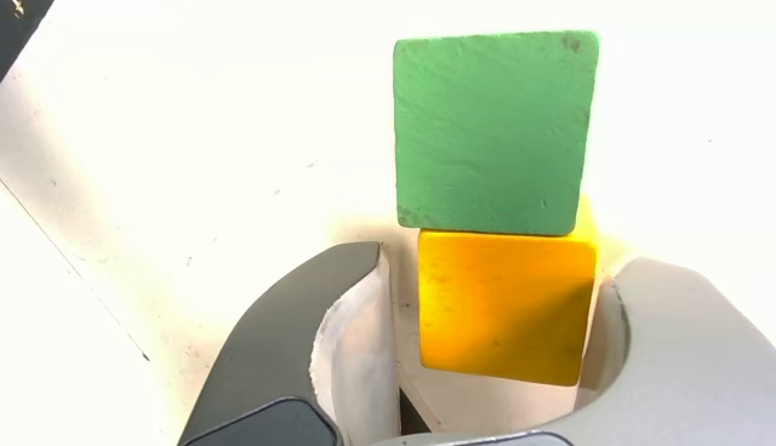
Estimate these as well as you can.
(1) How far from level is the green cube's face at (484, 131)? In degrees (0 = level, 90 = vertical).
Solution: 3°.
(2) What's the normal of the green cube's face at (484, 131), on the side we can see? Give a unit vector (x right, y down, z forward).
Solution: (-0.28, 0.27, -0.92)
